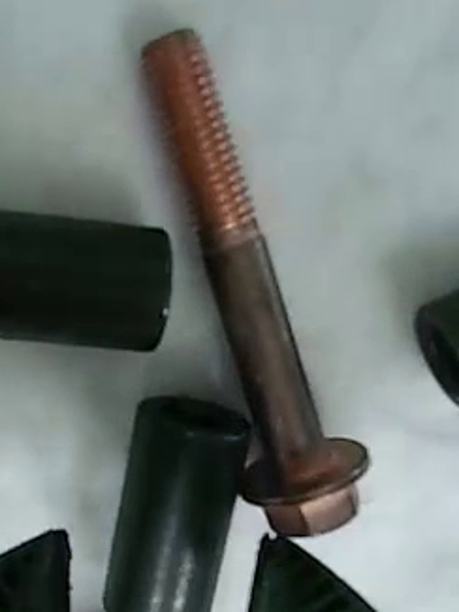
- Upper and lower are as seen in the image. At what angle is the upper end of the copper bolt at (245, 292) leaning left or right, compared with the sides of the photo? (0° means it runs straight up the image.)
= left by 18 degrees
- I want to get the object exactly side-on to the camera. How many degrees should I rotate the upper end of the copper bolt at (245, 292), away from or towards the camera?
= turn it away from the camera by 11 degrees
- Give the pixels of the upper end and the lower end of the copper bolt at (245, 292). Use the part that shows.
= (164, 35) and (321, 533)
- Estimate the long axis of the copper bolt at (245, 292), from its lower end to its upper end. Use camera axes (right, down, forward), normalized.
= x=-0.31, y=-0.93, z=-0.18
